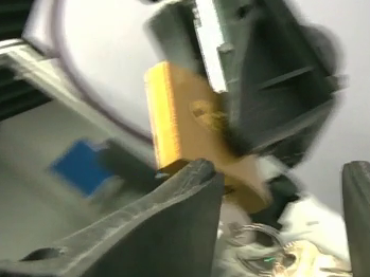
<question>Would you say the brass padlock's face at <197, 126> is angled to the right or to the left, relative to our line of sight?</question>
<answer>To the right</answer>
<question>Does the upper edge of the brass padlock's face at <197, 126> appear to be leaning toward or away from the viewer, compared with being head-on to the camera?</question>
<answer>Away from the viewer</answer>
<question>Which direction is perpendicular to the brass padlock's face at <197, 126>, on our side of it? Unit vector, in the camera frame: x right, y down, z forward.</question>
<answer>x=0.70, y=-0.47, z=-0.54</answer>
